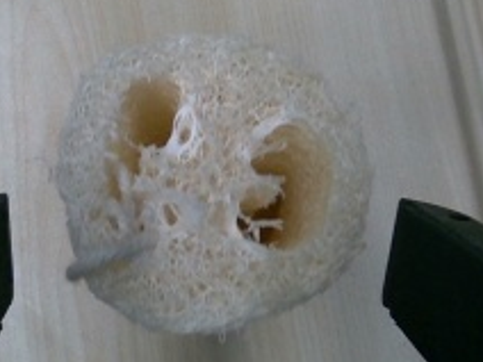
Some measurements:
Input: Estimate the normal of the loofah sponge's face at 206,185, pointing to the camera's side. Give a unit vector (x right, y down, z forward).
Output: x=0.16, y=-0.28, z=-0.95
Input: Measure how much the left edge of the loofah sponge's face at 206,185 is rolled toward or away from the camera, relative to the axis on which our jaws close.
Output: Away from the camera by 1°
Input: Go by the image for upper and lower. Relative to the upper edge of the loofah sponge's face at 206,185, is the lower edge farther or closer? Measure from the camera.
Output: Closer
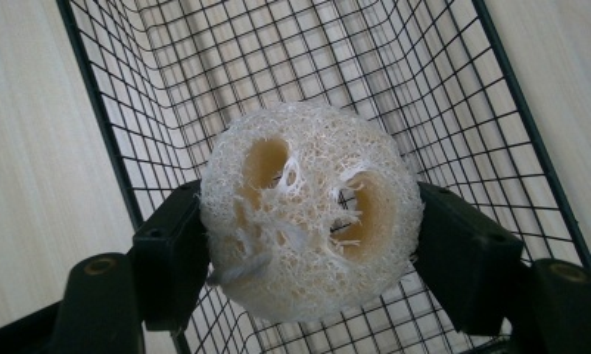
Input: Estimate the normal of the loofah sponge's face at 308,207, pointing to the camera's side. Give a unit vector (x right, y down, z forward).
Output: x=0.13, y=-0.17, z=-0.98
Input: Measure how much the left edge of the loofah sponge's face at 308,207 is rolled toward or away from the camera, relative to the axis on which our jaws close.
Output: Toward the camera by 4°
